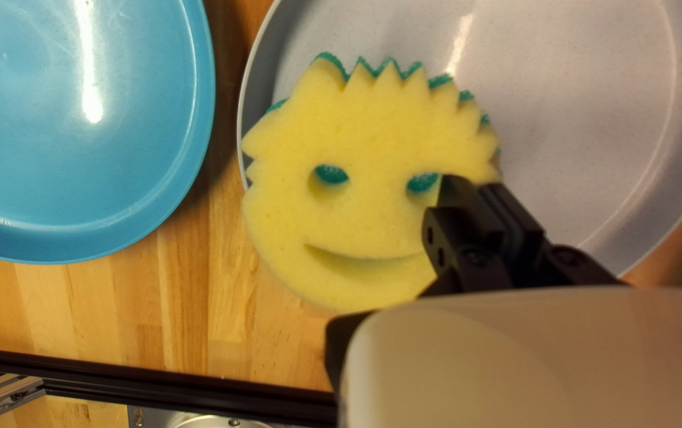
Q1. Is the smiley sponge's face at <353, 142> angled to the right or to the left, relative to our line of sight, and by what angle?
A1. 5° right

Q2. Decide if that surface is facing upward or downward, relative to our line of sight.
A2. down

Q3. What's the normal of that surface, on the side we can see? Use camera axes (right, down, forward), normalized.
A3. (0.05, 0.41, -0.91)

